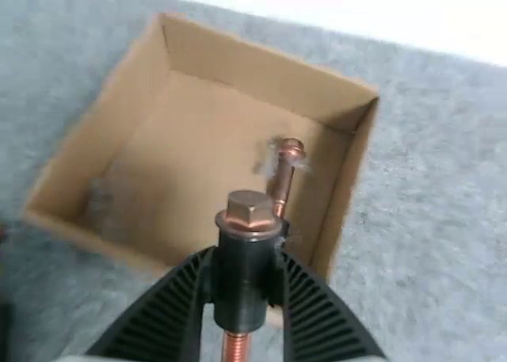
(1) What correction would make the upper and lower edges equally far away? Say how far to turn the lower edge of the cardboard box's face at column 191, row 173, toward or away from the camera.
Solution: turn it 25 deg away from the camera
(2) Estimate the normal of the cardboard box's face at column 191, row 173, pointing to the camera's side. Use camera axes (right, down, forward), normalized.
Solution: x=0.06, y=-0.41, z=-0.91
